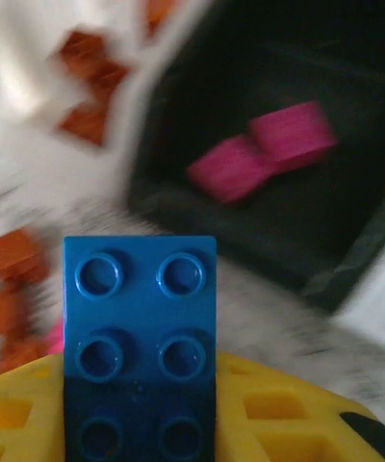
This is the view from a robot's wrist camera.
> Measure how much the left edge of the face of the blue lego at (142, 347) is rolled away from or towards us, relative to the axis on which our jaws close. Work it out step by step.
Normal (right, down, forward): x=0.13, y=-0.09, z=-0.99
Line between the fingertips: x=0.99, y=-0.02, z=0.16
Result: Away by 1°.
